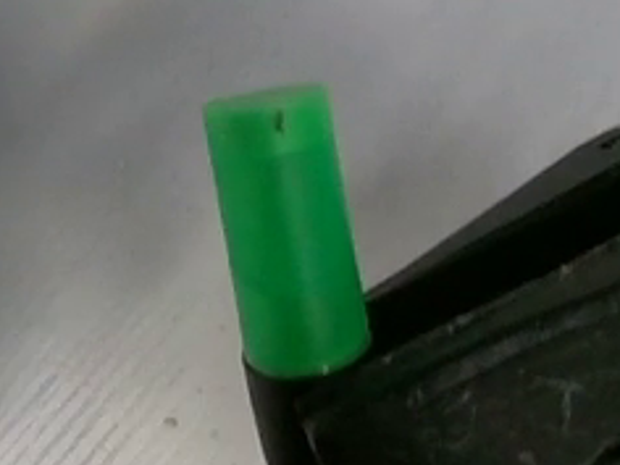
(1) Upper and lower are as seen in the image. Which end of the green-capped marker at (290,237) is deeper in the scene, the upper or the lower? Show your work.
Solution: Ends: upper (265,90); lower (314,376)
Axis, lower to upper (right, down, forward): x=-0.15, y=-0.96, z=-0.23
Result: Lower.
